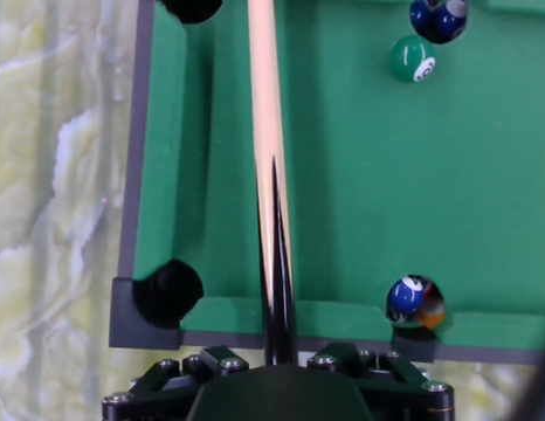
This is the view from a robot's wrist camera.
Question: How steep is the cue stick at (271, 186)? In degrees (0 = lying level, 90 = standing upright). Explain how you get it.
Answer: Ends: lower (282, 365); upper (260, 0)
Axis, upper to lower (right, down, forward): x=0.06, y=1.00, z=-0.04
Up: x=0.01, y=0.02, z=-1.00
Result: 3°

